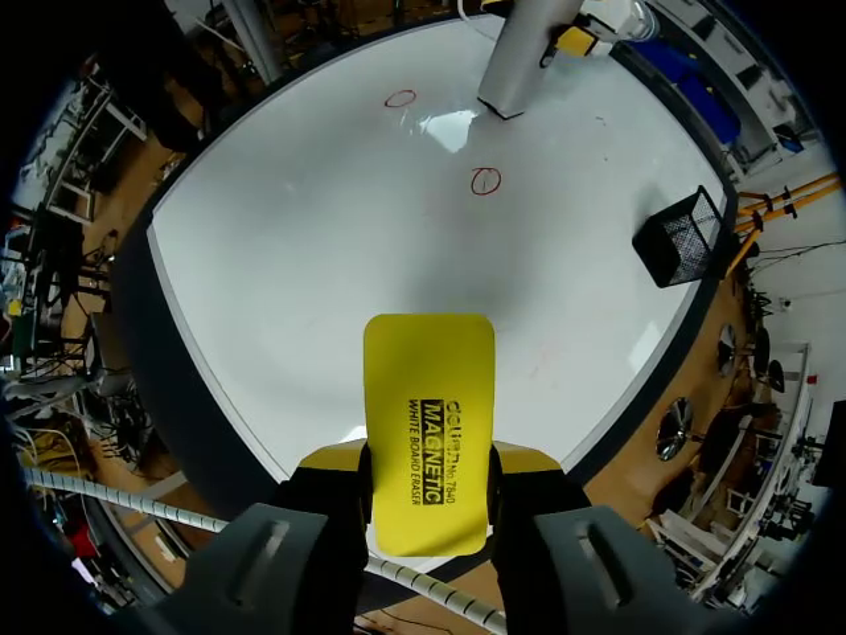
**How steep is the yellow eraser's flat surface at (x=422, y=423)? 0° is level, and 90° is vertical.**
6°.

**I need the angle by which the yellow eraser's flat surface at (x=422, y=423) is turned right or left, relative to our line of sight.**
Left by 3°.

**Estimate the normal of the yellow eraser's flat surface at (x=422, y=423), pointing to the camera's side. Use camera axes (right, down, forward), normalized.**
[-0.05, -0.16, -0.99]

